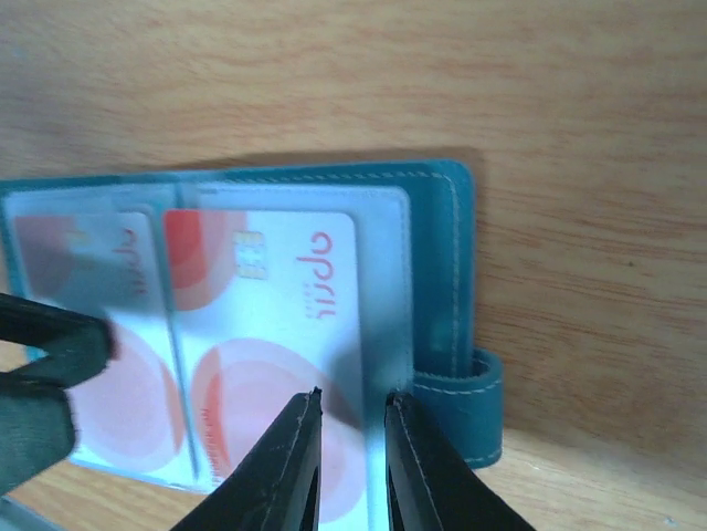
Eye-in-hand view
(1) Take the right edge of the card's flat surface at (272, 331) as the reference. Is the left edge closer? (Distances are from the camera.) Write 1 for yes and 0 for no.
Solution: 0
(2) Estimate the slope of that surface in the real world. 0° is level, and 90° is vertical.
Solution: 2 deg
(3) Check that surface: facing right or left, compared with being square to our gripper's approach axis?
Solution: Left
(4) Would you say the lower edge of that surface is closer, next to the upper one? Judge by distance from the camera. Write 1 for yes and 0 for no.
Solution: 0
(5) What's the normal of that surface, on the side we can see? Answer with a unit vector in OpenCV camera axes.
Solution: x=-0.40, y=0.24, z=-0.88
